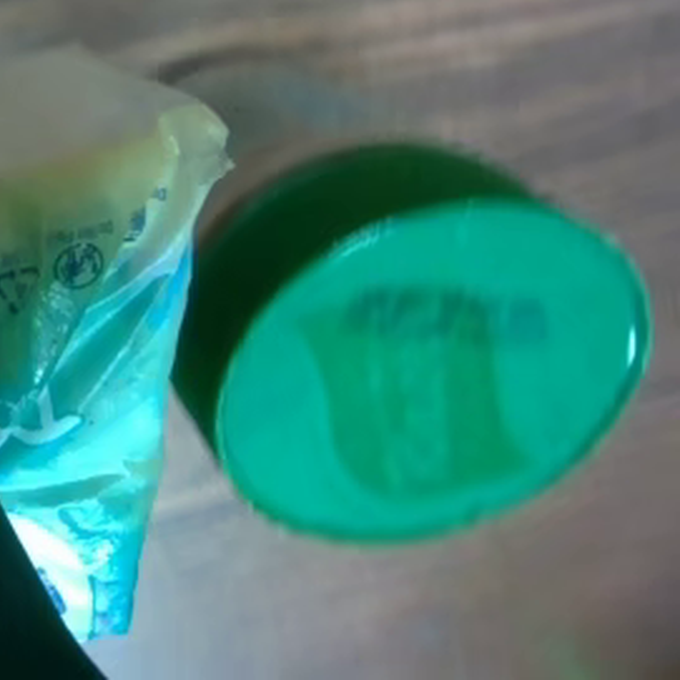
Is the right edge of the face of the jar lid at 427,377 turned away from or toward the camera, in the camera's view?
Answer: Away.
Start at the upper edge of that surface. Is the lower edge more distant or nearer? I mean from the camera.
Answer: More distant.
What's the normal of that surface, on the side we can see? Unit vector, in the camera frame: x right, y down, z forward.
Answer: [0.44, 0.51, -0.74]
